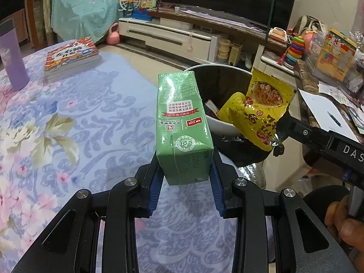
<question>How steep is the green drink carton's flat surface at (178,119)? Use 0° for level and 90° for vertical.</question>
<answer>12°</answer>
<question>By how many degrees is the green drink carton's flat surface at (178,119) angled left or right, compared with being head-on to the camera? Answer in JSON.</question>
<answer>{"direction": "left", "degrees": 7}</answer>
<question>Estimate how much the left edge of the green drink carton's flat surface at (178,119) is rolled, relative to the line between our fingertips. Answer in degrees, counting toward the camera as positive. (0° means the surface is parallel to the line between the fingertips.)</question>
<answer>-5</answer>
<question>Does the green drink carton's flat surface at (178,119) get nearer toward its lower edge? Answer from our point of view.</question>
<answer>yes</answer>
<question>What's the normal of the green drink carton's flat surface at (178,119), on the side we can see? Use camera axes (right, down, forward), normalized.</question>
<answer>[-0.08, -0.55, -0.83]</answer>
